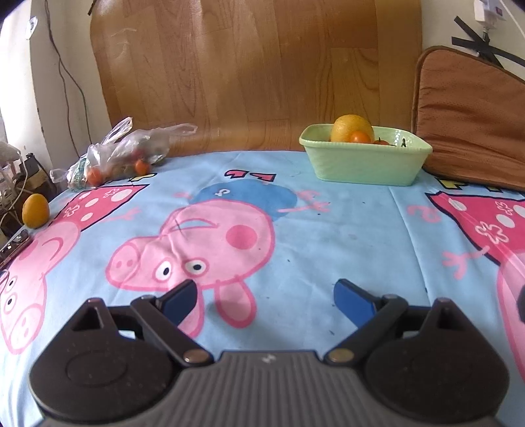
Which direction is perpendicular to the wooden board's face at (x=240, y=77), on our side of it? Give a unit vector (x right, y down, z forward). x=-0.26, y=0.58, z=-0.77
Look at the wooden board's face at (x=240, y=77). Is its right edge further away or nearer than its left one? Nearer.
